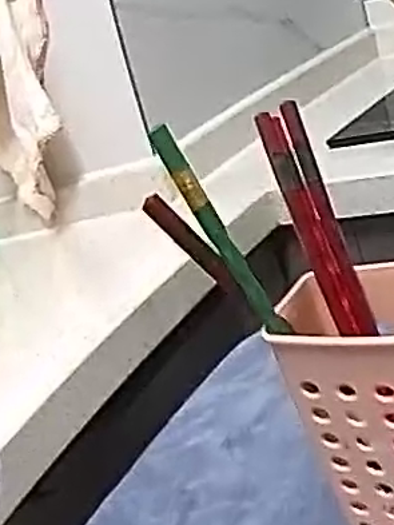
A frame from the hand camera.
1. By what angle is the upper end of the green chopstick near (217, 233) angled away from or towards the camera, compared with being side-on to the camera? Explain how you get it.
Ends: upper (154, 126); lower (284, 339)
Axis, lower to upper (right, down, forward): (-0.55, -0.82, -0.15)
Result: 8 deg towards
